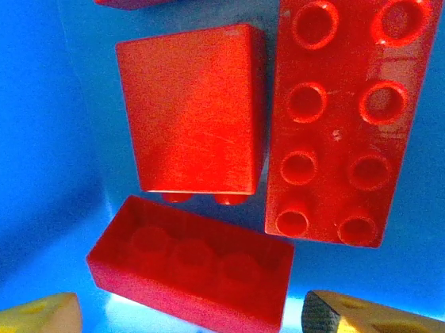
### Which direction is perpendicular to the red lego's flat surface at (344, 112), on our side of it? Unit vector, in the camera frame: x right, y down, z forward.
x=-0.18, y=0.33, z=-0.92

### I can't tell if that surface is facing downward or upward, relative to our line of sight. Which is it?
down

